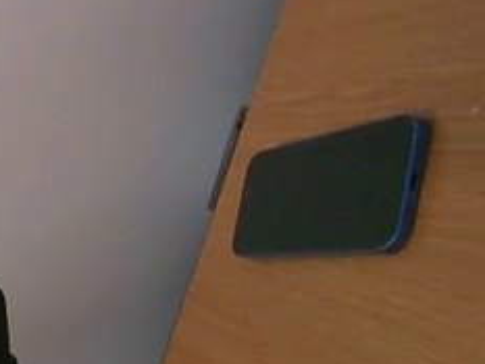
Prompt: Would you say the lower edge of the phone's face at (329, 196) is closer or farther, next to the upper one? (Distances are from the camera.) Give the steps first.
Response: Normal (right, down, forward): x=-0.85, y=-0.27, z=-0.45
Result: closer

